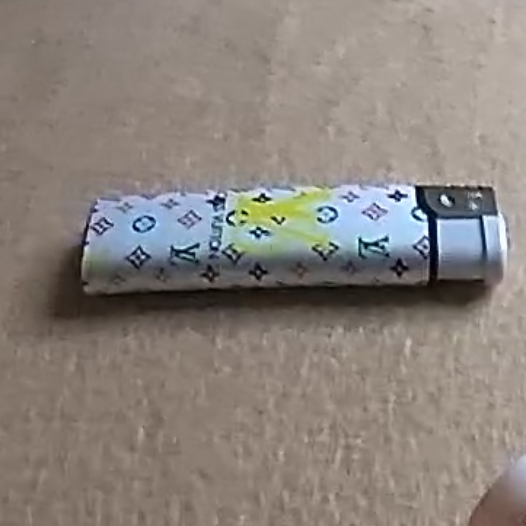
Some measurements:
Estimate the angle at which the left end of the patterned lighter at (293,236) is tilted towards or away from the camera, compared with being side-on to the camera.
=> Away from the camera by 5°.
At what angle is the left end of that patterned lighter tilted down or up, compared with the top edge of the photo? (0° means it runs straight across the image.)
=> Down by 2°.
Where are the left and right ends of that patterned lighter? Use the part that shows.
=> (81,250) and (506,234)
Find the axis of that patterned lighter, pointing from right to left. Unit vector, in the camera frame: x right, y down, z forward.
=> [-0.99, 0.03, 0.12]
